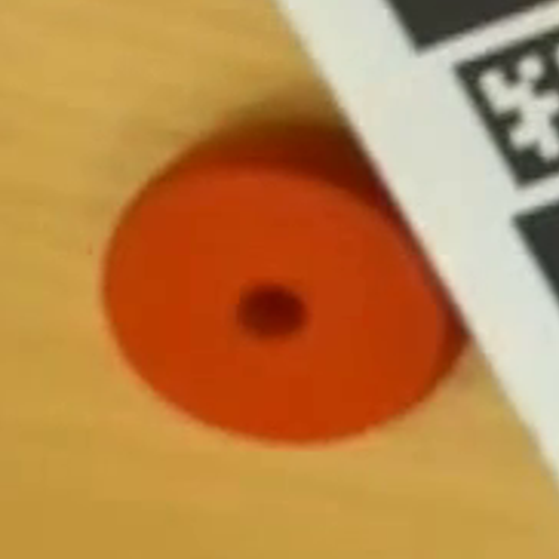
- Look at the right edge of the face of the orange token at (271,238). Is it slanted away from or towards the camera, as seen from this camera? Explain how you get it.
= Normal (right, down, forward): (-0.40, 0.49, -0.78)
Result: Towards the camera
